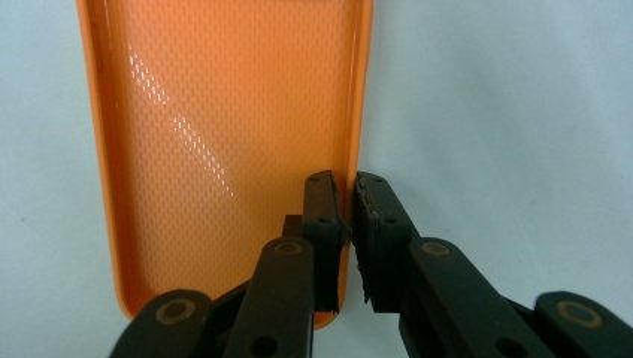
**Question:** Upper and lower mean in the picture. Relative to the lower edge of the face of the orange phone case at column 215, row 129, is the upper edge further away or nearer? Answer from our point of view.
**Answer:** nearer

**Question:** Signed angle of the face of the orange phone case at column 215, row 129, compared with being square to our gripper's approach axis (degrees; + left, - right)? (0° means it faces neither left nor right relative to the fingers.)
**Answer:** -3

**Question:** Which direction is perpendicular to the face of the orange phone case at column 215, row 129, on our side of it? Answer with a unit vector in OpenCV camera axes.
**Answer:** x=0.07, y=0.29, z=-0.96

